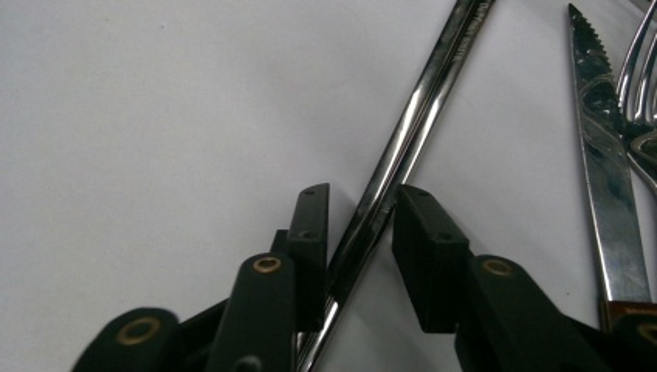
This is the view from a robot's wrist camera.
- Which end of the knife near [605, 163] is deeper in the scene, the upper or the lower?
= upper
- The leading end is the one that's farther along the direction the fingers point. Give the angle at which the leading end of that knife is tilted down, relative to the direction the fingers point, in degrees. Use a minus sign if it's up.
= -56
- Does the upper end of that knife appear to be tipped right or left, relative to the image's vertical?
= left
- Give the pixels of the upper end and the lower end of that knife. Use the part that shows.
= [580, 1] and [633, 333]
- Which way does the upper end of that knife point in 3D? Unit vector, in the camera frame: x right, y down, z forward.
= [0.08, -0.96, 0.28]
